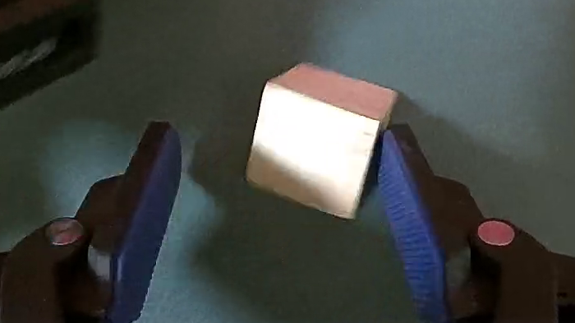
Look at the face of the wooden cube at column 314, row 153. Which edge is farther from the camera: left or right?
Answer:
the left edge
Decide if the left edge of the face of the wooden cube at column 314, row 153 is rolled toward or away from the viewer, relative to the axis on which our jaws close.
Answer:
away from the viewer
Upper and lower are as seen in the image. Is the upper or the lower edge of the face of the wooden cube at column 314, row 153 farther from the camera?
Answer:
the lower edge
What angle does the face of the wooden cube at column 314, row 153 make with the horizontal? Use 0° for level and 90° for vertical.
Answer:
47°
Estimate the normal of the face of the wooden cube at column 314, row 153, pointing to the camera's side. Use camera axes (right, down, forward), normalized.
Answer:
x=-0.38, y=0.37, z=-0.85
